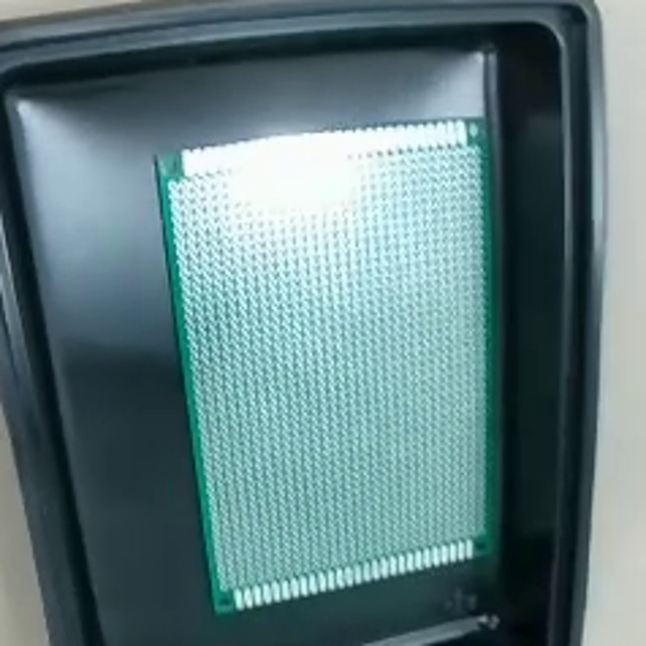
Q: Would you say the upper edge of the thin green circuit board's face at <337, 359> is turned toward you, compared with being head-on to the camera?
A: yep
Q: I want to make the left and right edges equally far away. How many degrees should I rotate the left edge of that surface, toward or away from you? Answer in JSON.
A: {"turn": "away", "degrees": 21}
